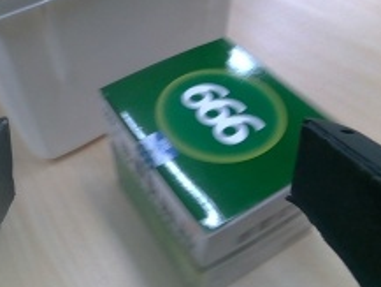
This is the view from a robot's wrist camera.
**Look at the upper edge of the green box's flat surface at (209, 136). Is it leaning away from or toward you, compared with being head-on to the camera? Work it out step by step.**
Normal (right, down, forward): x=0.03, y=-0.62, z=-0.78
Result: away from me

